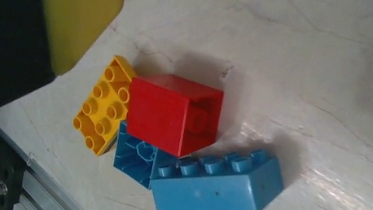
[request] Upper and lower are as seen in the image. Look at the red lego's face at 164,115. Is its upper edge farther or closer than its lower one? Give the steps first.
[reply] Normal (right, down, forward): (-0.62, 0.12, -0.78)
Result: Closer.
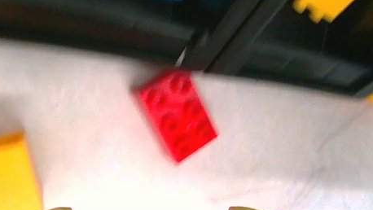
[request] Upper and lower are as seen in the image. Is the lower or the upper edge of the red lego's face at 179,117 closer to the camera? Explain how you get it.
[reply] Normal (right, down, forward): (0.44, 0.14, -0.89)
Result: Upper.
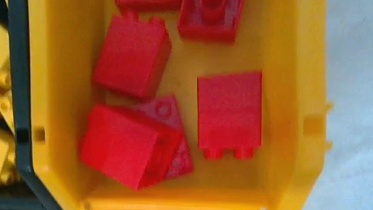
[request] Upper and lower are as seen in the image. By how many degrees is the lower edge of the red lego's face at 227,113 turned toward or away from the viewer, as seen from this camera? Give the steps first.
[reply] Normal (right, down, forward): (-0.09, -0.15, -0.98)
Result: Toward by 7°.
